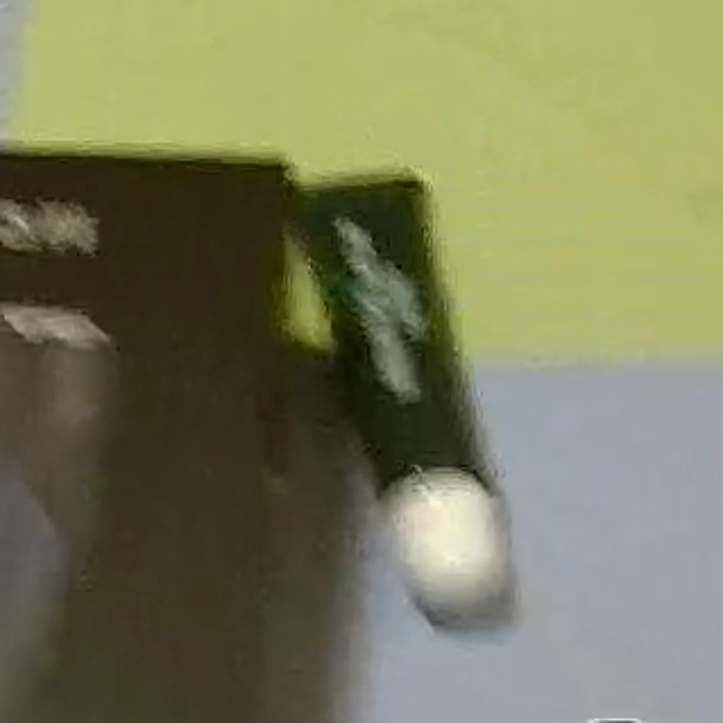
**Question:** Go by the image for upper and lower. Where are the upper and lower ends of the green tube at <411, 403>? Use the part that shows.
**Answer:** <344, 173> and <474, 633>

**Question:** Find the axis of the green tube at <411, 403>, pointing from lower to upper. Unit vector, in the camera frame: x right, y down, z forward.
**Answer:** x=-0.21, y=-0.76, z=0.62

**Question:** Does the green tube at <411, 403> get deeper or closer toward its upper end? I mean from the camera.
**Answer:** deeper

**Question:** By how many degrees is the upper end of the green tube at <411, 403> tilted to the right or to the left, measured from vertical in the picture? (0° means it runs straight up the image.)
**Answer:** 16° left

